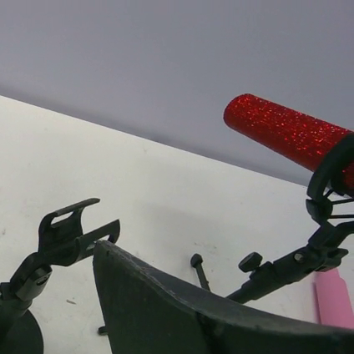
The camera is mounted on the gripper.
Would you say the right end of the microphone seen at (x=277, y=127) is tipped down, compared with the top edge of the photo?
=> Yes
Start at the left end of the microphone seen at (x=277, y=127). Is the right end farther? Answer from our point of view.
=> No
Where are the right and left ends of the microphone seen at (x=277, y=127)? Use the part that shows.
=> (x=333, y=153) and (x=228, y=103)
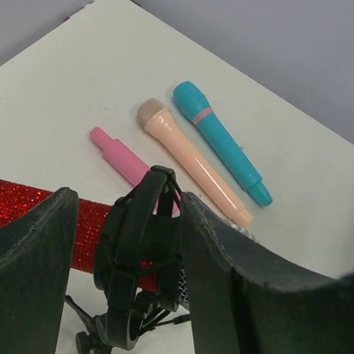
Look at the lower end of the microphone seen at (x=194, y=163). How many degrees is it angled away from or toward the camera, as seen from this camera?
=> Toward by 5 deg
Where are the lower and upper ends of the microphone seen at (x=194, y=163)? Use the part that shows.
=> (x=248, y=224) and (x=142, y=104)
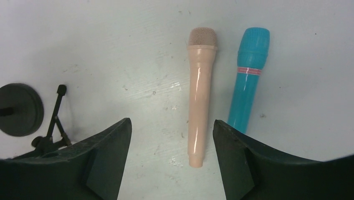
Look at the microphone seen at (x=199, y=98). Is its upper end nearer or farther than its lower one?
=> Nearer
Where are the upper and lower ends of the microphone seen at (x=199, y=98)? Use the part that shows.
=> (x=202, y=27) and (x=195, y=167)
